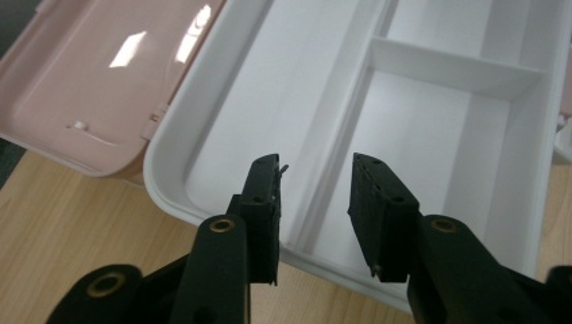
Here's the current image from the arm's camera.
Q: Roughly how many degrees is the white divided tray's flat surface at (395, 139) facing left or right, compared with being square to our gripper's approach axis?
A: 9 deg left.
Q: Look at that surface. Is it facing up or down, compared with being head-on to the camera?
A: Up.
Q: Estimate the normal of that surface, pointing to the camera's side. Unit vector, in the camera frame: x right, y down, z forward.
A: (-0.13, -0.30, -0.94)
